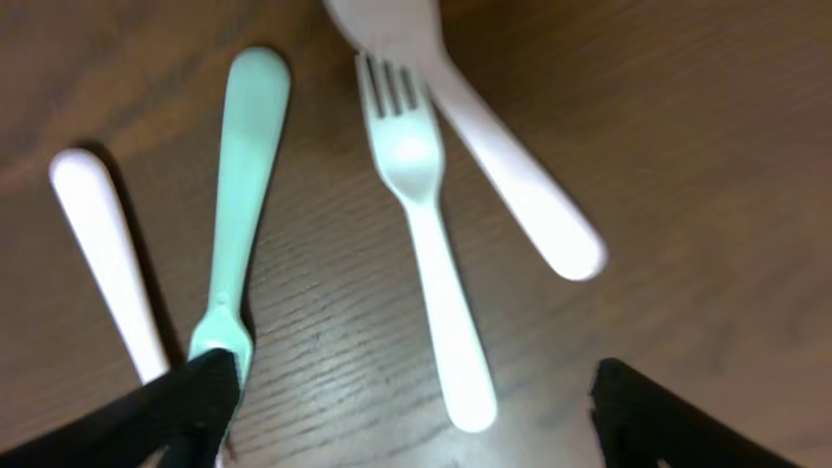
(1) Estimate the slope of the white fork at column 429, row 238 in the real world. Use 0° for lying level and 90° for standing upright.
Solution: 0 degrees.
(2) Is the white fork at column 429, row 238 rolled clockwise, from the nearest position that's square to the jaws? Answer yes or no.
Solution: No.
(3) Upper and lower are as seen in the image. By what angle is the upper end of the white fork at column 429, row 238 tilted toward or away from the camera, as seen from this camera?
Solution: Toward by 15 degrees.
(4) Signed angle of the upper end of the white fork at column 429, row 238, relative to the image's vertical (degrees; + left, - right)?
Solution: 14
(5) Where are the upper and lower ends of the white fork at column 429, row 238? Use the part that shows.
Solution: column 381, row 50 and column 477, row 431
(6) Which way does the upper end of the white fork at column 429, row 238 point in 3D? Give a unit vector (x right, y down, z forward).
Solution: x=-0.24, y=-0.95, z=-0.20
